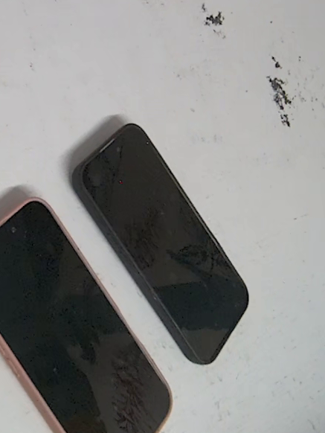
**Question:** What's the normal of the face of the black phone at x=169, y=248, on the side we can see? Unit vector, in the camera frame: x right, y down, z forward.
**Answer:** (0.67, -0.21, -0.72)

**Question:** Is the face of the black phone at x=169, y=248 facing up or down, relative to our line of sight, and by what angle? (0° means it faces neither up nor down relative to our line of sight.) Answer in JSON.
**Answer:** {"direction": "up", "degrees": 13}

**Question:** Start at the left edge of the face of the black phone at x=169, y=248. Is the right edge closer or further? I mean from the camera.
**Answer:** Further.

